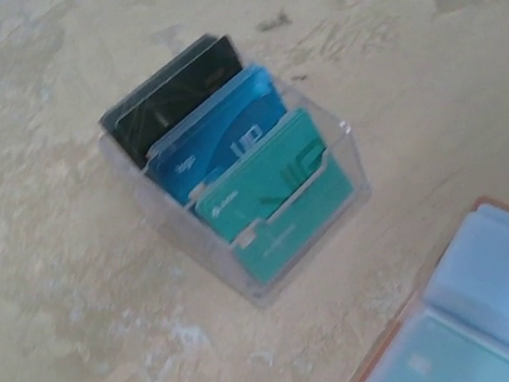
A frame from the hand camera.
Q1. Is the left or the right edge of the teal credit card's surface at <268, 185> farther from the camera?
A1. right

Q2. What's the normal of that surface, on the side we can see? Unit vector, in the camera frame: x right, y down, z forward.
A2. [0.46, -0.10, -0.88]

